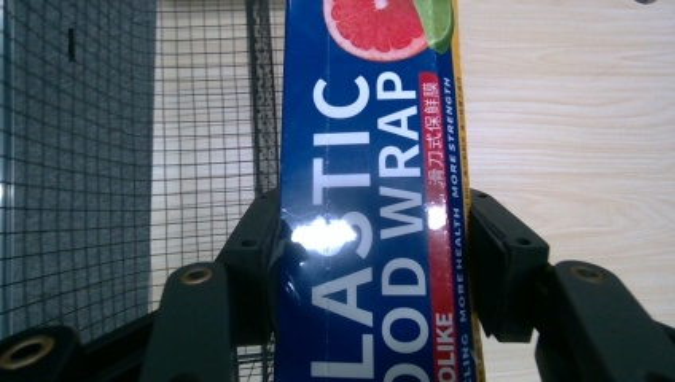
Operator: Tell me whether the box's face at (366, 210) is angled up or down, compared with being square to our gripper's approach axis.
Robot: up
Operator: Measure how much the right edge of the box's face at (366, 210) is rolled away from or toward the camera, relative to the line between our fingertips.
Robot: 5° toward the camera
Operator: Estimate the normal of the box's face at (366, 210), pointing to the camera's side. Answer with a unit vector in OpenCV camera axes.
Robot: [-0.09, -0.20, -0.98]
